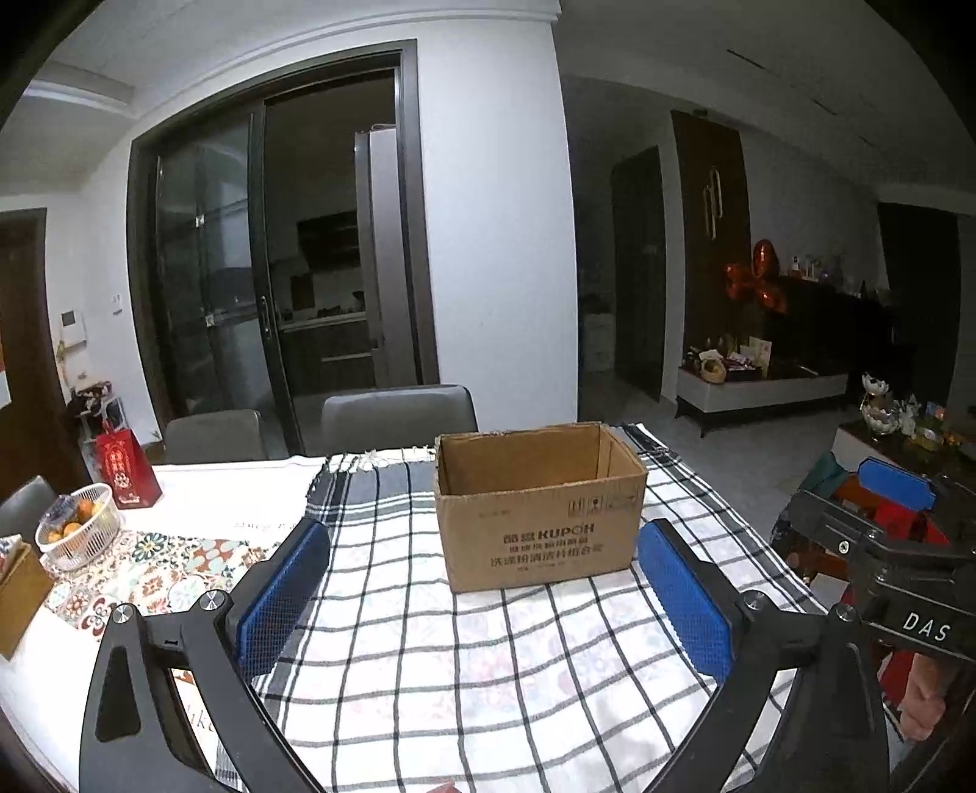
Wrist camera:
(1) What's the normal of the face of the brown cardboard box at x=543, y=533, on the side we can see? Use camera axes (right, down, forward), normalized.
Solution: [0.09, 0.35, -0.93]
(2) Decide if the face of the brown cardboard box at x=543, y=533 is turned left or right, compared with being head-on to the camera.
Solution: right
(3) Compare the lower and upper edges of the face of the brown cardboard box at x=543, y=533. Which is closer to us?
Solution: upper
